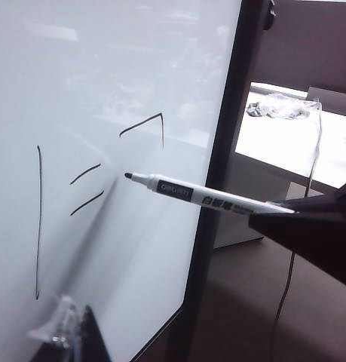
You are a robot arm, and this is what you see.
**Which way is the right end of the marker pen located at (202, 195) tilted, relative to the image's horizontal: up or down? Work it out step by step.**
Ends: right (293, 216); left (124, 176)
Result: Down.

